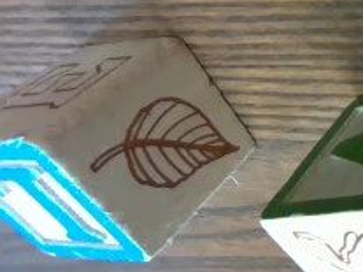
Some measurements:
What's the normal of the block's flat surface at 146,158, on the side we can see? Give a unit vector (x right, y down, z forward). x=0.60, y=-0.03, z=-0.80
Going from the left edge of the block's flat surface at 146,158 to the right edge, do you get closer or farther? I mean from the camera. farther
